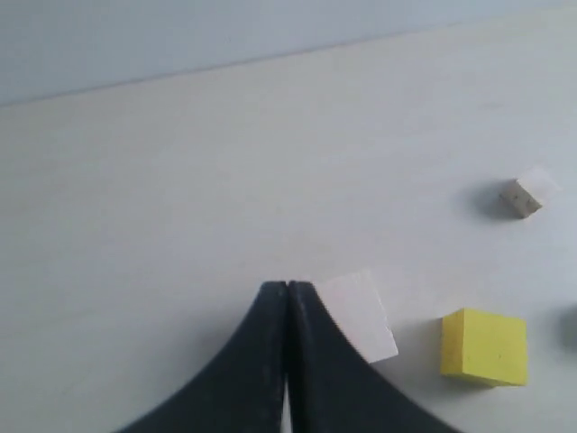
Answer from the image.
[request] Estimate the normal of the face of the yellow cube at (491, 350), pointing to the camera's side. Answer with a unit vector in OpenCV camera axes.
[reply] [0.04, -0.34, -0.94]
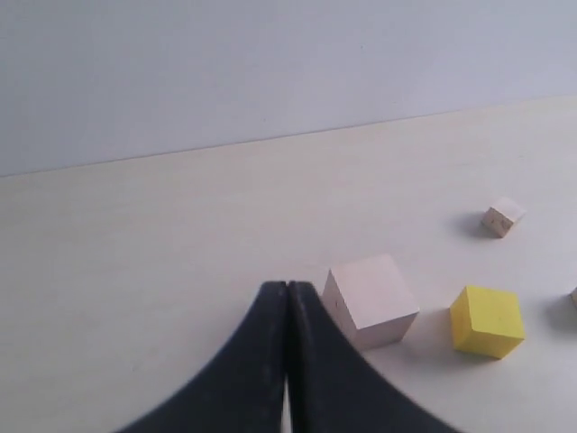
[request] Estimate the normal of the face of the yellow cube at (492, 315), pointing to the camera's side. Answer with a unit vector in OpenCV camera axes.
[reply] [0.07, -0.62, -0.78]
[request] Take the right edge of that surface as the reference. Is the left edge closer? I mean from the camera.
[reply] yes
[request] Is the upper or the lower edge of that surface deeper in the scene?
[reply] the upper edge
